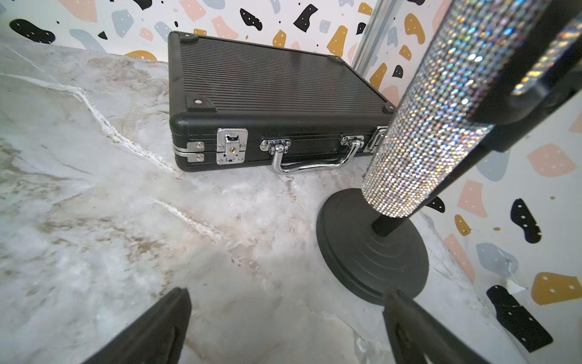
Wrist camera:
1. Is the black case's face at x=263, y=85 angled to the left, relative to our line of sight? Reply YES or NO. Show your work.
Normal (right, down, forward): (0.25, -0.65, -0.72)
Result: NO
